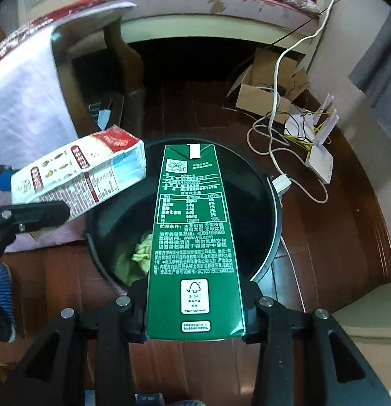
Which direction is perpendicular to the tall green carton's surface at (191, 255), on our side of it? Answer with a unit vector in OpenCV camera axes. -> [0.00, -0.67, -0.74]
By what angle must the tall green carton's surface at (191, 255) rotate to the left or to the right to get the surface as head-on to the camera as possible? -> turn it right by 1°
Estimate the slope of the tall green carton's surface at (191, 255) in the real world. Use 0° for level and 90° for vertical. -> 17°
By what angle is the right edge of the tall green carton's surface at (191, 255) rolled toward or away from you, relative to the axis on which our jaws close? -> toward by 1°
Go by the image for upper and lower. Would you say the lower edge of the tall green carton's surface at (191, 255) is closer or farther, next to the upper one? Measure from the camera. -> closer
